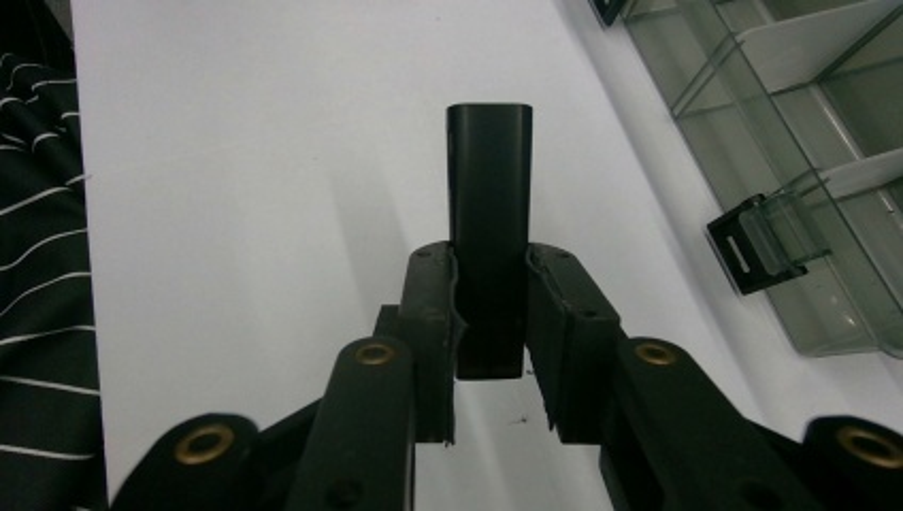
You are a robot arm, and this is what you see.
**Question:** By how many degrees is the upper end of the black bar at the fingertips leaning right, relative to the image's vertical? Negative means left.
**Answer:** -3

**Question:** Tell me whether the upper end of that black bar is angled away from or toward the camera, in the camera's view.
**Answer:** toward the camera

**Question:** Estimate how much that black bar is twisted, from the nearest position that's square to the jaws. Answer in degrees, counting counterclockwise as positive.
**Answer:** 4

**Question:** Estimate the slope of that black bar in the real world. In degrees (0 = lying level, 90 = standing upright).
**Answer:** 31°

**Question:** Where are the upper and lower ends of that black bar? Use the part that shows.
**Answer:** <483, 104> and <497, 377>

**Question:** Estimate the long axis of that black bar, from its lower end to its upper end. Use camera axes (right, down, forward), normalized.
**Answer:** (-0.07, -0.97, -0.24)

